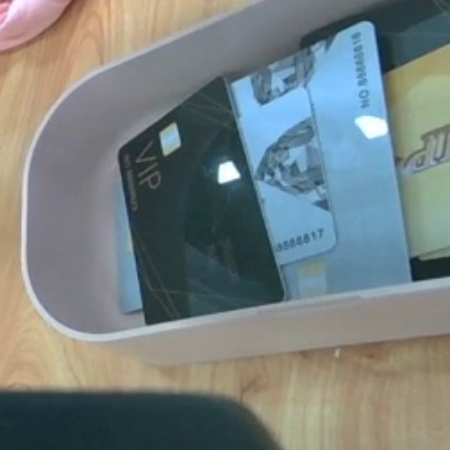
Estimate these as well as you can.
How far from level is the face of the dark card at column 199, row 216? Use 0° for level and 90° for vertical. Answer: 13 degrees
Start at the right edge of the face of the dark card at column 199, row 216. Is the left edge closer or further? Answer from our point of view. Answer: Further
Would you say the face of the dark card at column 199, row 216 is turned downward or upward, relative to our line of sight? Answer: Up
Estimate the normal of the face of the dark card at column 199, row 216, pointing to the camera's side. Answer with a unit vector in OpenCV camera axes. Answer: (-0.65, -0.25, -0.71)
